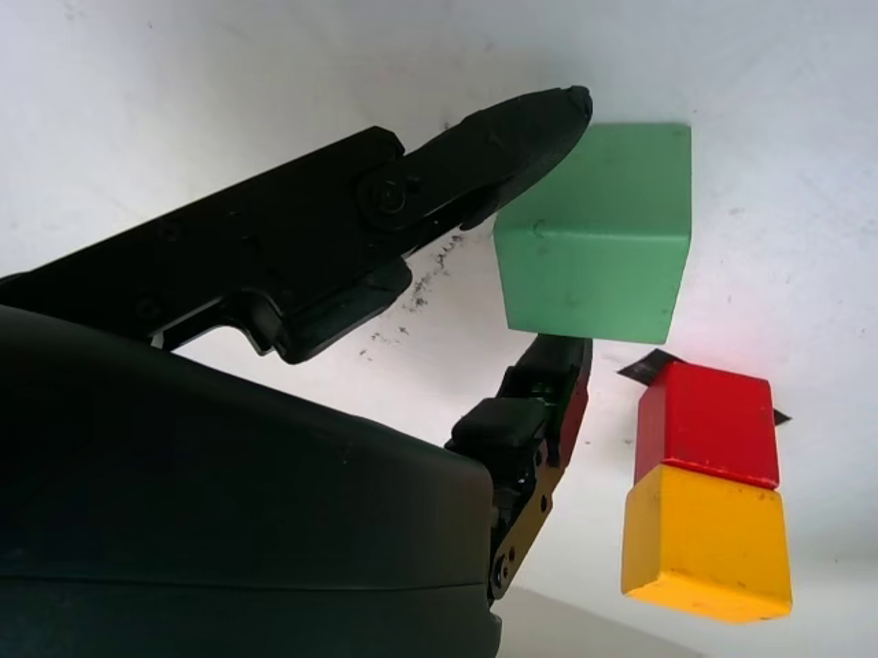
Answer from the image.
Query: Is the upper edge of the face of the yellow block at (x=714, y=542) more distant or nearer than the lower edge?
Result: More distant.
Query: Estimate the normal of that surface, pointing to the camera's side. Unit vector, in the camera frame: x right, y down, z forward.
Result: [0.01, -0.54, -0.84]
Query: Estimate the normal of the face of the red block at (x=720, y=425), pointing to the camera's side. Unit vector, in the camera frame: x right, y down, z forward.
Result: [0.00, -0.55, -0.84]
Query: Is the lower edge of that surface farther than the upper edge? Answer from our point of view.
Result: No.
